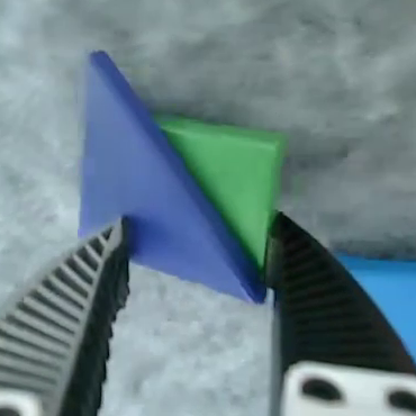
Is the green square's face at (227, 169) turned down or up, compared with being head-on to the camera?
Down.

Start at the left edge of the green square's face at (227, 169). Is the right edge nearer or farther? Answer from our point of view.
Nearer.

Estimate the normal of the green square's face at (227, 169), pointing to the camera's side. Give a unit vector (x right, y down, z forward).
x=-0.34, y=0.38, z=-0.86

